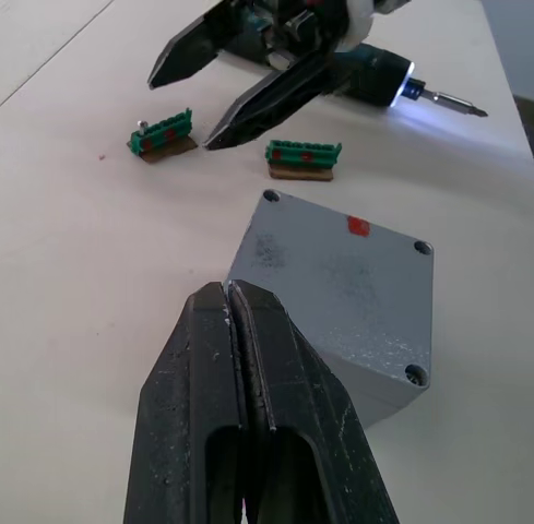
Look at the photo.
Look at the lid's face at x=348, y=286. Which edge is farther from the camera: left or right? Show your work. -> Normal (right, down, forward): x=0.25, y=-0.60, z=-0.76
Result: right
